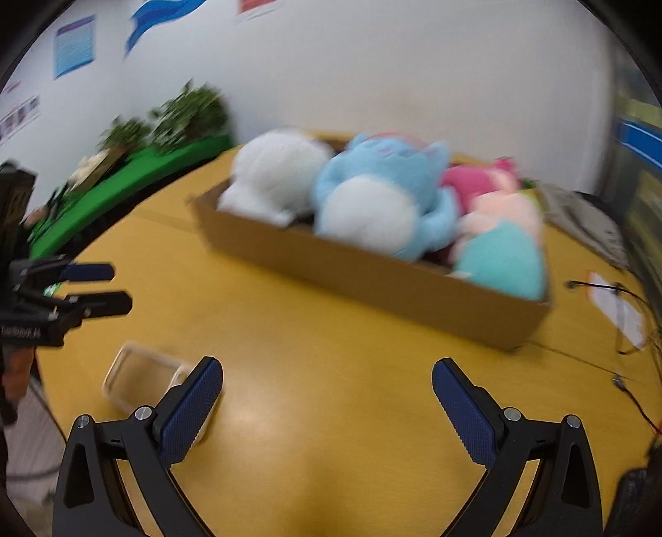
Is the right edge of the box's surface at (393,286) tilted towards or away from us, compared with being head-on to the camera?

towards us

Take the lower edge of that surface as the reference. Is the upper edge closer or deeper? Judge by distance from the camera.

closer

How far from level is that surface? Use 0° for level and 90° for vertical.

82°

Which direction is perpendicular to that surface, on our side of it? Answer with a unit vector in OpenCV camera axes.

x=-0.43, y=0.69, z=-0.58

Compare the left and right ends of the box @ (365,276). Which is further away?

the left end

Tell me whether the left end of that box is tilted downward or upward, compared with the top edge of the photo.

upward

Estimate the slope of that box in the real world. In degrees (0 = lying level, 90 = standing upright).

3°

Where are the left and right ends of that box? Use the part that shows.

(186,219) and (539,342)

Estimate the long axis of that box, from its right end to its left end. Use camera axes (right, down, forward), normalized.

x=-0.90, y=-0.31, z=0.30

